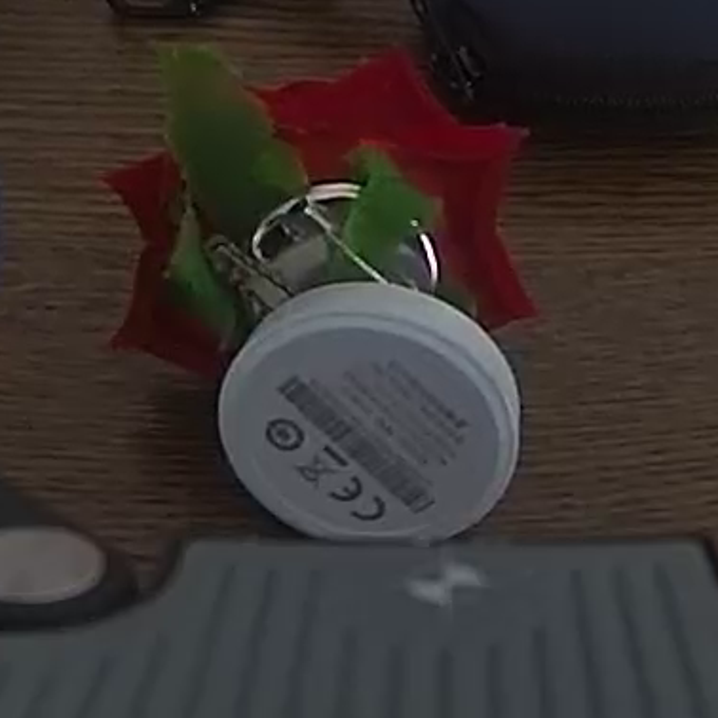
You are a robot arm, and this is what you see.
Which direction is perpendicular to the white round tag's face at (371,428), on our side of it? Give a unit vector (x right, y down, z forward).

[-0.14, 0.53, -0.84]

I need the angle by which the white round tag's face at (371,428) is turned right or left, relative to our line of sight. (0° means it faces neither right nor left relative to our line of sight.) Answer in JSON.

{"direction": "left", "degrees": 9}

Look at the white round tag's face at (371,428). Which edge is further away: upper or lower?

the lower edge

